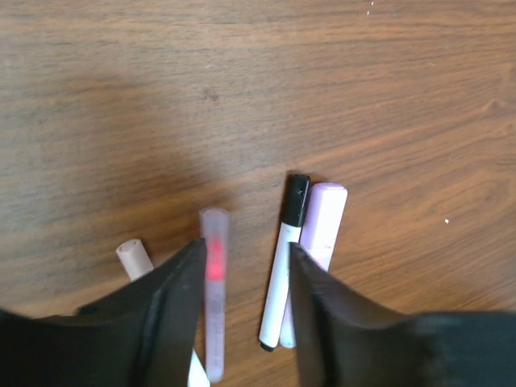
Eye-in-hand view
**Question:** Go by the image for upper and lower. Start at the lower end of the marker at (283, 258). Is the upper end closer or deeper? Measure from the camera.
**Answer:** Closer.

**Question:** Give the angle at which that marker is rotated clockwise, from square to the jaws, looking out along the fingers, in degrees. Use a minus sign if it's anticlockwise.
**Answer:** 11

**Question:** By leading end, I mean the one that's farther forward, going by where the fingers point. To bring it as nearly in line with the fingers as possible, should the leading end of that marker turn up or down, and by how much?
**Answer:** Turn it down by 56 deg.

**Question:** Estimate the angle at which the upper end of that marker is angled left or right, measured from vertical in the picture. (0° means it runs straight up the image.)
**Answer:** Right by 11 deg.

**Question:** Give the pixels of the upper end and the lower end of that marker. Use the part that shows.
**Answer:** (300, 174) and (265, 350)

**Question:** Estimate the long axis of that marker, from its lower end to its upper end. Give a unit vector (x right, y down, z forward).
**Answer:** (0.16, -0.96, -0.24)

